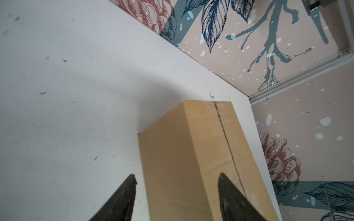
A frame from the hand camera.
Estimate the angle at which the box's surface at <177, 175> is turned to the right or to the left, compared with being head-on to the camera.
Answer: To the left by 54°
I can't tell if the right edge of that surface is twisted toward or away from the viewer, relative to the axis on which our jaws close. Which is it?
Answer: Toward the viewer
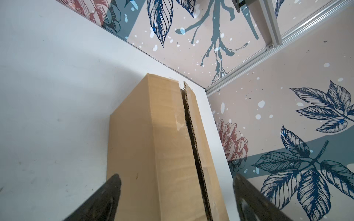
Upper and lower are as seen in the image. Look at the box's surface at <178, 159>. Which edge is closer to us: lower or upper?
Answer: The lower edge
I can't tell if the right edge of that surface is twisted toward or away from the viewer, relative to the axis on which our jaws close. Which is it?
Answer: Away from the viewer
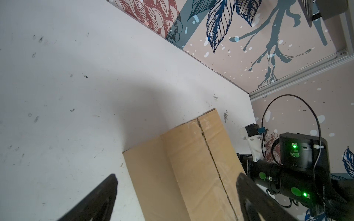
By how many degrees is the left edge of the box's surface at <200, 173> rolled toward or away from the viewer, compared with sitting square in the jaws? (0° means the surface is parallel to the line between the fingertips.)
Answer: Toward the viewer by 34°
